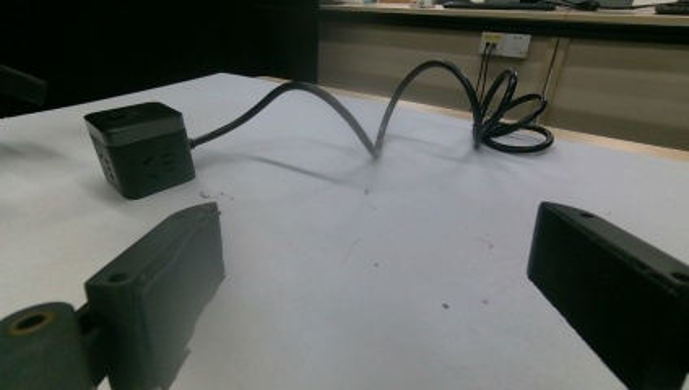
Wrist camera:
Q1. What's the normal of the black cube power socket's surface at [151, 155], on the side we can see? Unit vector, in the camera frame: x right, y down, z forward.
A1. [0.70, 0.35, -0.63]

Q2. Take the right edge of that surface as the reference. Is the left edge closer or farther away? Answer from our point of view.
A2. closer

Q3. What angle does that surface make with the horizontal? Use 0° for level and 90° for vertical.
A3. 89 degrees

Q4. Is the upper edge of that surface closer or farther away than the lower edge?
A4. closer

